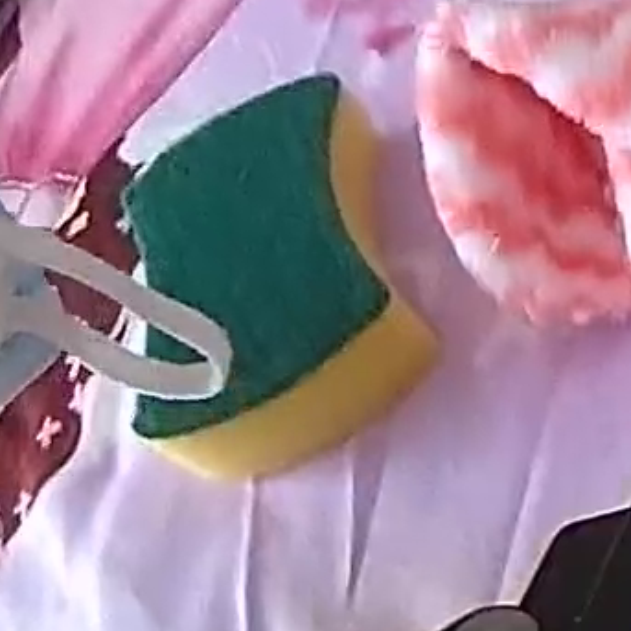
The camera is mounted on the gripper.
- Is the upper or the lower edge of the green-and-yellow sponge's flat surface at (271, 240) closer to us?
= lower
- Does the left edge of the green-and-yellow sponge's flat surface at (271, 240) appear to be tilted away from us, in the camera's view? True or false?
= true
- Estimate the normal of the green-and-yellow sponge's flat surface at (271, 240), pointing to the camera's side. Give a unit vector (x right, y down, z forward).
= [-0.51, -0.51, -0.69]
